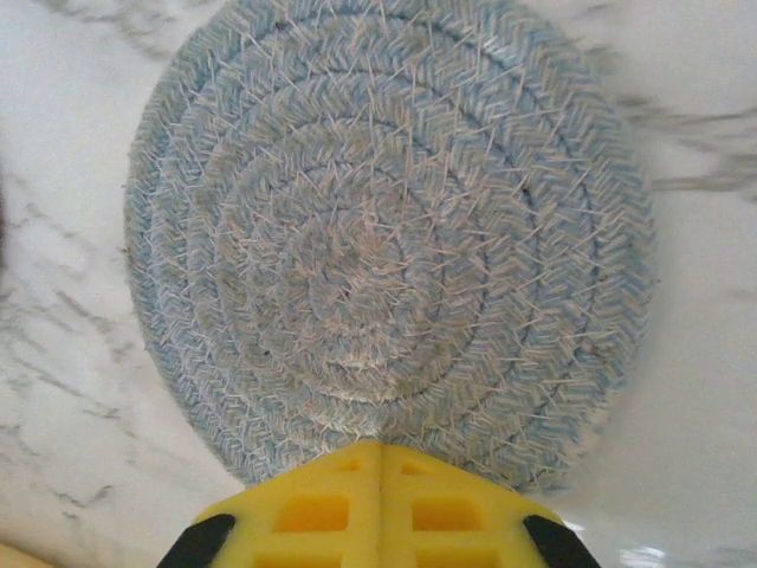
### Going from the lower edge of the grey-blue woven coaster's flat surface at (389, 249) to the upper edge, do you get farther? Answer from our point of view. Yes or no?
no

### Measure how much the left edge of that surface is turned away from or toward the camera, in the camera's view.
away by 17°

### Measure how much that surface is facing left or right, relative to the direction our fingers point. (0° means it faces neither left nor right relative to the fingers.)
left by 18°

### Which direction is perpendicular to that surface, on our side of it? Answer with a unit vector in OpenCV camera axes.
(-0.32, 0.23, -0.92)

